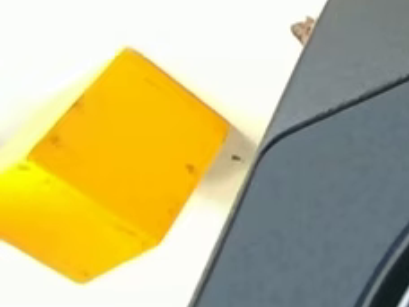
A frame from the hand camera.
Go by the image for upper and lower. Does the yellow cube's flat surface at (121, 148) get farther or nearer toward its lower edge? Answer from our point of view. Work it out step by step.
Normal (right, down, forward): [0.55, -0.22, -0.80]
Result: nearer
